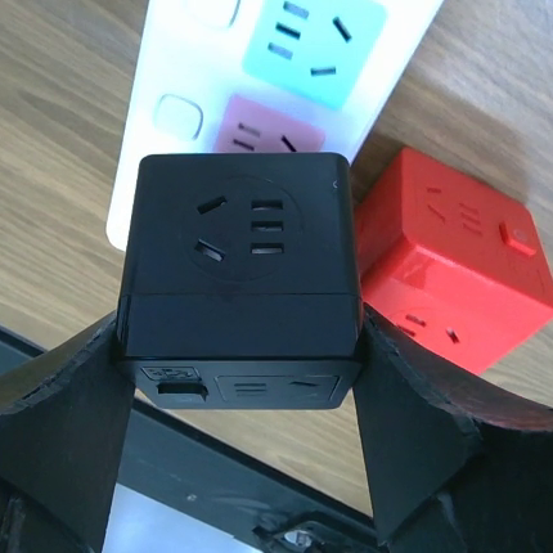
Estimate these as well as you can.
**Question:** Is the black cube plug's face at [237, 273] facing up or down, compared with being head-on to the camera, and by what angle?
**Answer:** 21° up

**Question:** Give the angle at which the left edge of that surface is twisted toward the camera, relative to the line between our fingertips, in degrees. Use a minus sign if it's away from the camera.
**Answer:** 0

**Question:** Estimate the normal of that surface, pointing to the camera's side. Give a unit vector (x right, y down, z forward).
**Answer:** x=0.01, y=-0.35, z=-0.94

